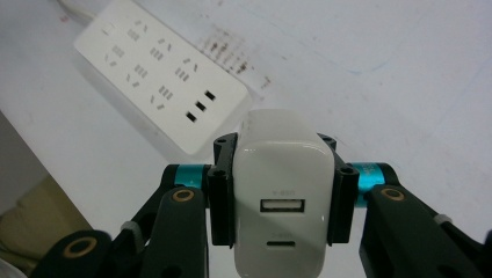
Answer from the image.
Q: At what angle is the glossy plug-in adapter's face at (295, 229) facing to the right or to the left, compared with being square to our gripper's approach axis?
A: 2 degrees left.
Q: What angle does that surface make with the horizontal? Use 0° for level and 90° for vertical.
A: 32 degrees.
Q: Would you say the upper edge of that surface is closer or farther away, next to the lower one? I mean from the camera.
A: Closer.
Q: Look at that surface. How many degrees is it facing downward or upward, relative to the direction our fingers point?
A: 1 degree up.
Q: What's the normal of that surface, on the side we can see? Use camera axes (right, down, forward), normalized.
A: [-0.02, 0.29, -0.96]
